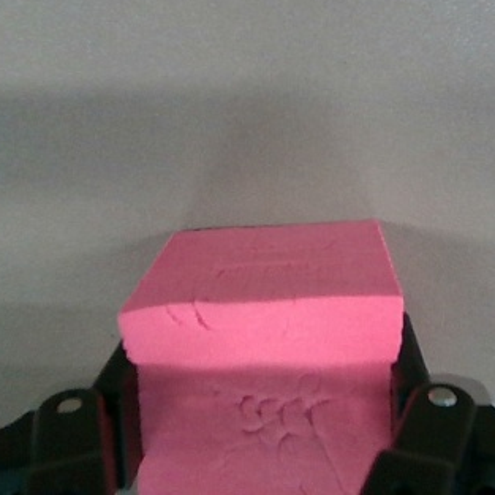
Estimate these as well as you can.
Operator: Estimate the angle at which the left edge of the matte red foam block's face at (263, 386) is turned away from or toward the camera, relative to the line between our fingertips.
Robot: away from the camera by 1 degree
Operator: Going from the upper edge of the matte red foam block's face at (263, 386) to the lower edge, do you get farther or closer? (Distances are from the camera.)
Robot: farther
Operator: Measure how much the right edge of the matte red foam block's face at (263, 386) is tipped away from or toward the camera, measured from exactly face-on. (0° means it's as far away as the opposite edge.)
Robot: toward the camera by 5 degrees
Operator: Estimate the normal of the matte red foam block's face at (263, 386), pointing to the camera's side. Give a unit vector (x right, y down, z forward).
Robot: [-0.10, 0.30, -0.95]
